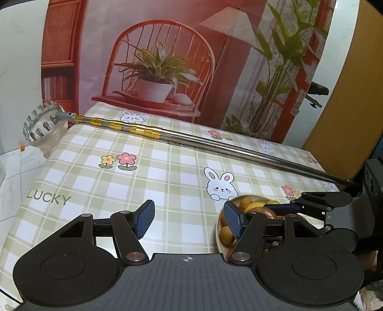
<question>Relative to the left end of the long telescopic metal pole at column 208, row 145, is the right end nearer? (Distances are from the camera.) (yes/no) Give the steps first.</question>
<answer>Ends: right column 358, row 187; left column 54, row 114
Axis, left to right (right, down, forward): (0.97, 0.21, 0.15)
Result: no</answer>
